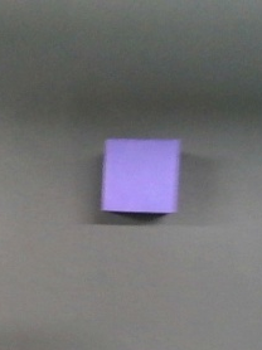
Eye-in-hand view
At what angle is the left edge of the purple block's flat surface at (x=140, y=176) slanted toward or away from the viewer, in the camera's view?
2° toward.
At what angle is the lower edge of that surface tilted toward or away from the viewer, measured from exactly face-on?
2° toward.
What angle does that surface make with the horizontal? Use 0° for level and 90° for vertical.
3°.
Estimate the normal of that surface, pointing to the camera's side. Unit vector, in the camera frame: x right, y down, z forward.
[0.02, -0.04, -1.00]
